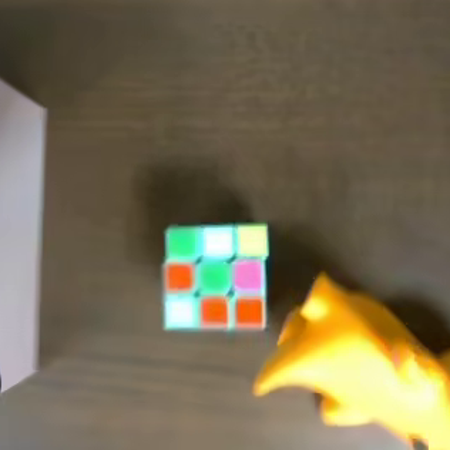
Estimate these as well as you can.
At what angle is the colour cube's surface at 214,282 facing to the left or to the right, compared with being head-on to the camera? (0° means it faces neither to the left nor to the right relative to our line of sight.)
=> To the left by 6 deg
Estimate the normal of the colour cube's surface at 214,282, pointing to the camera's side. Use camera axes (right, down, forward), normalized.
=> x=-0.08, y=-0.01, z=-1.00
